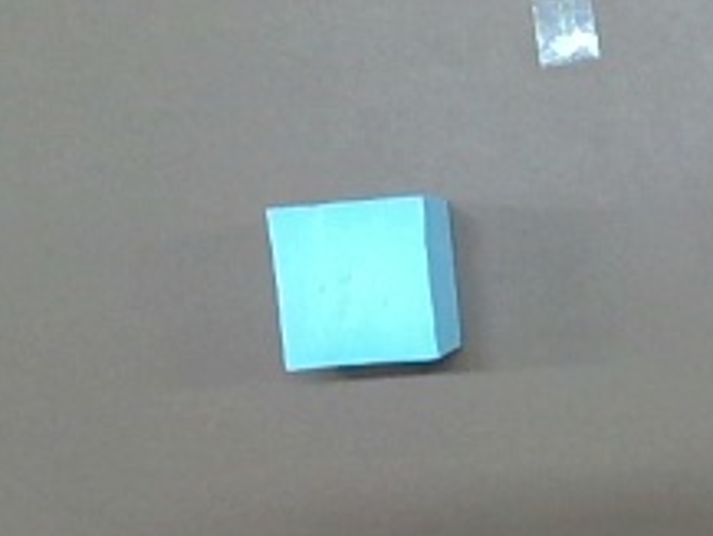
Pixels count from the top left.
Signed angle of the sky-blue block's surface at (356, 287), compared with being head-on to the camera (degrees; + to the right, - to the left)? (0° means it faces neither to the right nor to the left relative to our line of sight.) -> -12
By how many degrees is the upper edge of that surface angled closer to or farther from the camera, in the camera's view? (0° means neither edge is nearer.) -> 8° closer to the camera
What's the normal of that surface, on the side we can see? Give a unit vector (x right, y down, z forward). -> [-0.20, 0.12, -0.97]
